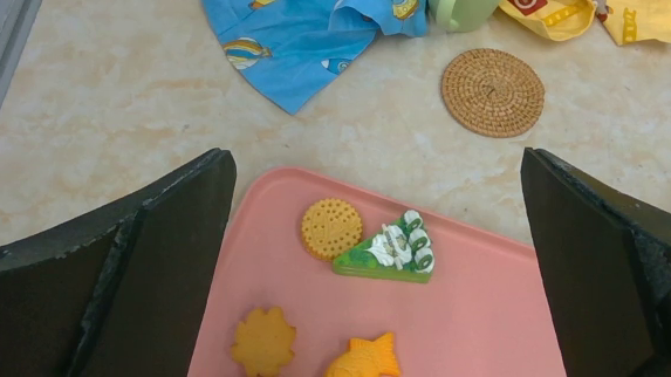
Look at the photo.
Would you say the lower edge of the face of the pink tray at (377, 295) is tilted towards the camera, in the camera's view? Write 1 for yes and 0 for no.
1
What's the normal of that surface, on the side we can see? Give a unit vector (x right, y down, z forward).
(0.01, -0.38, -0.92)
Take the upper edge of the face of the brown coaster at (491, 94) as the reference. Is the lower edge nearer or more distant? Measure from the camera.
Nearer.
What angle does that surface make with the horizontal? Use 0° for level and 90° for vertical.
1 deg.
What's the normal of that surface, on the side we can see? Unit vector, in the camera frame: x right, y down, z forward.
(0.01, -0.37, -0.93)
